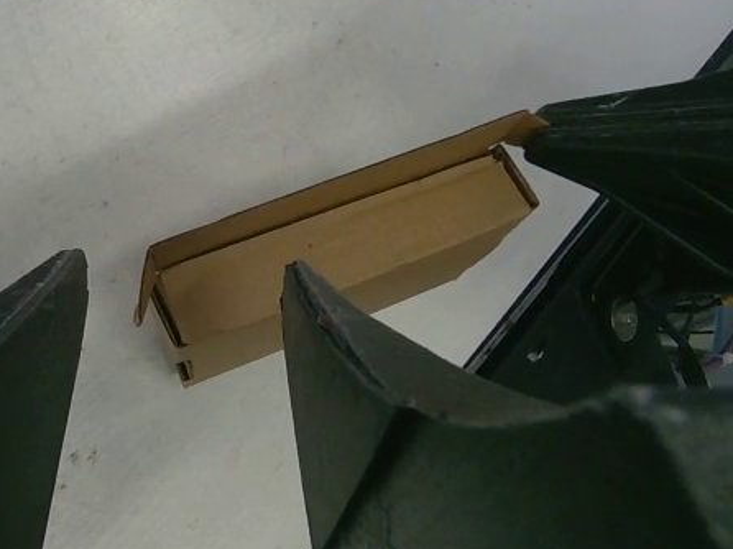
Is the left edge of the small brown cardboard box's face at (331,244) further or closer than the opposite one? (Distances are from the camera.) closer
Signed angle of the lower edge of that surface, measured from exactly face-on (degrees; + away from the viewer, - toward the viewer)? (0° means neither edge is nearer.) -8
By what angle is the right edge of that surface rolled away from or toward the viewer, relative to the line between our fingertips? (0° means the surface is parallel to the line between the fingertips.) away from the viewer by 7 deg
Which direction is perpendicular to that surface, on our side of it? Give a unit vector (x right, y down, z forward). x=0.35, y=-0.09, z=-0.93
